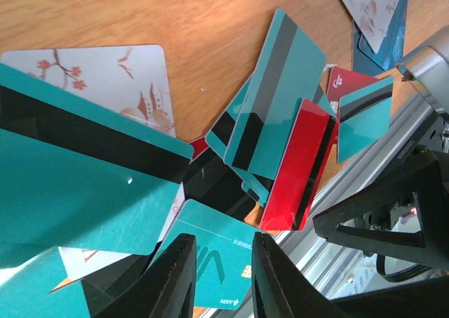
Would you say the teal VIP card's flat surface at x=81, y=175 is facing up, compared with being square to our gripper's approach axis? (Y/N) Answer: Y
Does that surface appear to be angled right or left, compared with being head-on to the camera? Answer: Right
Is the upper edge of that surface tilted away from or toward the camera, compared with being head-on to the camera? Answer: Toward the camera
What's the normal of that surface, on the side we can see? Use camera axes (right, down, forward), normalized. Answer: x=0.60, y=0.22, z=-0.76
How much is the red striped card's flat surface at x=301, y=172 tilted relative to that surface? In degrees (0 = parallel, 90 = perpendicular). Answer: 2 deg
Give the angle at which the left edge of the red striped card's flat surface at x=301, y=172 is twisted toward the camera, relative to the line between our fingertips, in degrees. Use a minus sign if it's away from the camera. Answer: 39
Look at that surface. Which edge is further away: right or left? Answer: The right edge
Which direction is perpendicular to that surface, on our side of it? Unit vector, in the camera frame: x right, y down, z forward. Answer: x=0.62, y=0.24, z=-0.75
